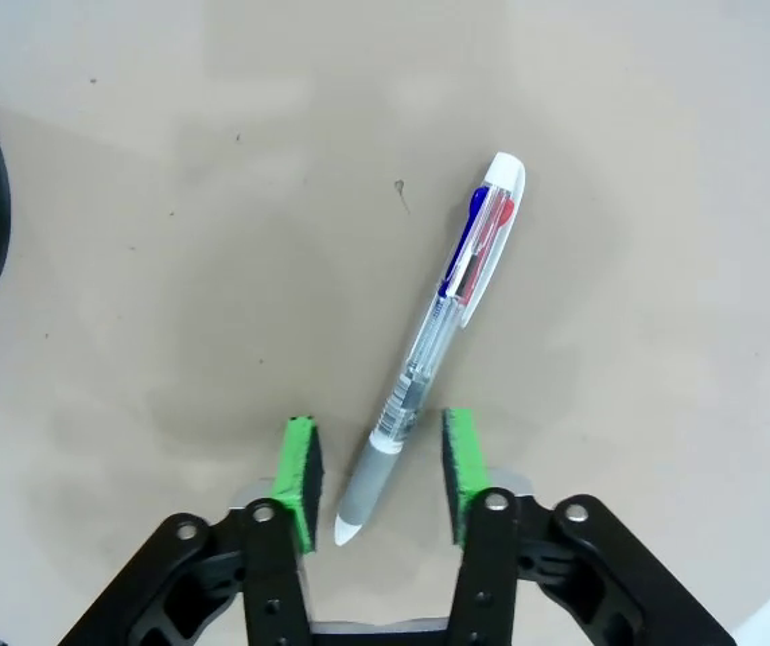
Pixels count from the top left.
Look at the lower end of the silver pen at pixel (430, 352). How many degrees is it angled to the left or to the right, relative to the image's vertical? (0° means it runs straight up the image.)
25° left
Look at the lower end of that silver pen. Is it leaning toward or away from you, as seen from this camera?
away
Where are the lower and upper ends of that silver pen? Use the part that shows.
(337, 543) and (515, 157)
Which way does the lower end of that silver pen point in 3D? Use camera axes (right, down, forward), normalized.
(-0.36, 0.87, 0.33)
